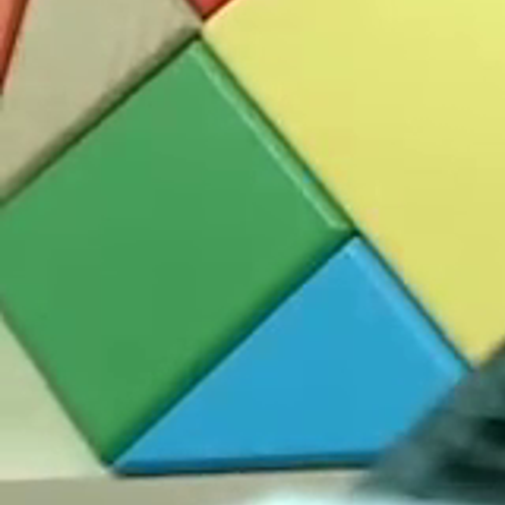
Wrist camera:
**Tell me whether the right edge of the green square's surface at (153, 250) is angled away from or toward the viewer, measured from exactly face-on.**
Toward

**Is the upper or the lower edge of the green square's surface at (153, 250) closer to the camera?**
Lower

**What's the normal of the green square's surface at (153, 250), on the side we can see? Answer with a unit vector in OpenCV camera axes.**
x=-0.51, y=-0.18, z=-0.84

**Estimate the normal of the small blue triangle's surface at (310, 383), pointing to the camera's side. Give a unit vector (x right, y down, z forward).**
x=-0.52, y=-0.18, z=-0.83

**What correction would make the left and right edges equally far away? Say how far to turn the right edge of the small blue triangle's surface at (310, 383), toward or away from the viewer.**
Turn it away from the viewer by 30 deg

